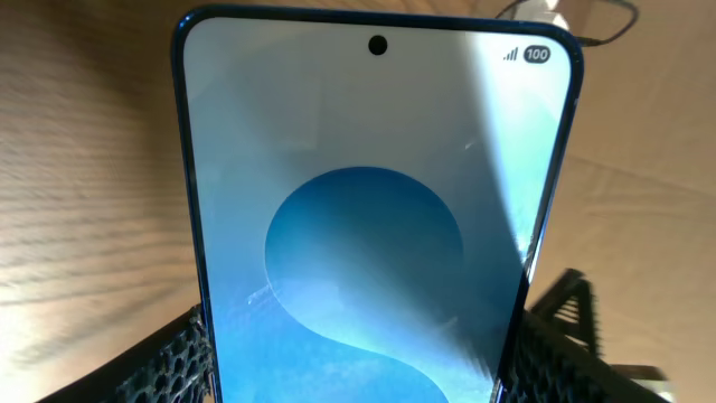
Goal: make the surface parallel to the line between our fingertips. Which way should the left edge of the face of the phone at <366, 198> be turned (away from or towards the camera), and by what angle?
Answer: turn it towards the camera by 1 deg
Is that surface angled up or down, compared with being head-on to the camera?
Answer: down
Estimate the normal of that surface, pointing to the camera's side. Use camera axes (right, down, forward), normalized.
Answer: (-0.03, 0.32, -0.95)
